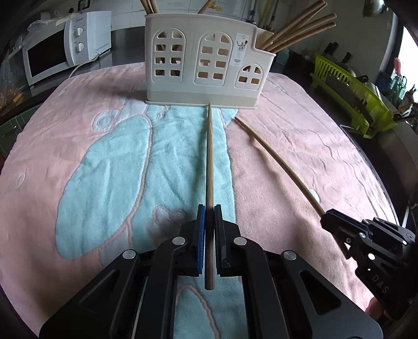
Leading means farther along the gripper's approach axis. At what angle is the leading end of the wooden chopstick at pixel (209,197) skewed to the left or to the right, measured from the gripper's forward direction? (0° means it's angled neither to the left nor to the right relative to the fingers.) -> 0°.
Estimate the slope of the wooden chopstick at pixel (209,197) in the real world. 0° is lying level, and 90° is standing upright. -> 5°.
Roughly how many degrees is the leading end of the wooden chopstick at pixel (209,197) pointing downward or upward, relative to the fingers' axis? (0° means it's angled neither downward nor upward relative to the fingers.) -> 33° upward.
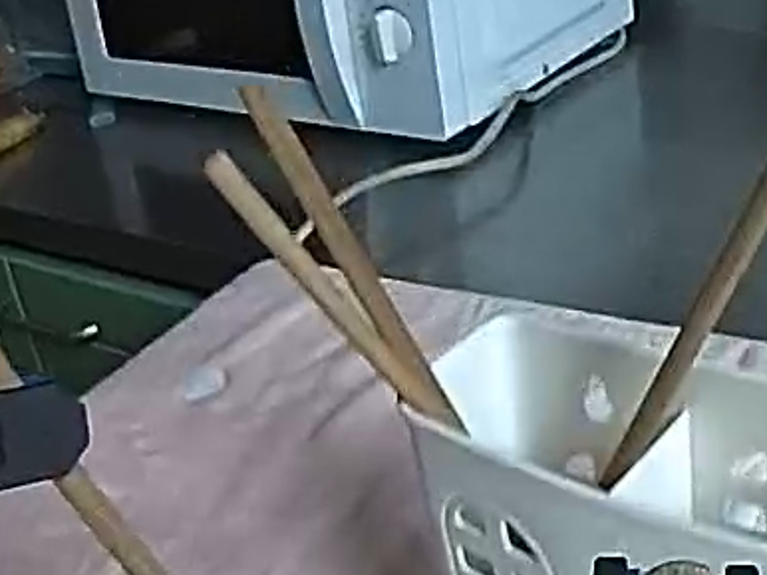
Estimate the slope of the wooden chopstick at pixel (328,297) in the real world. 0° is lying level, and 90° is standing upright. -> 59°.
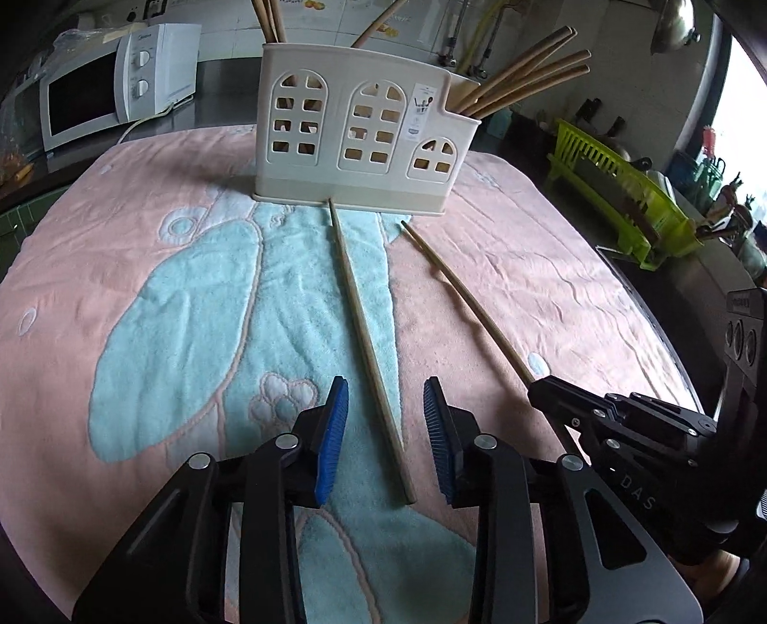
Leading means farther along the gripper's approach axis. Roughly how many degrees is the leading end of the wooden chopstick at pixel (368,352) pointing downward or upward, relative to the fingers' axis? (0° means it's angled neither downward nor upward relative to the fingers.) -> 39° upward.
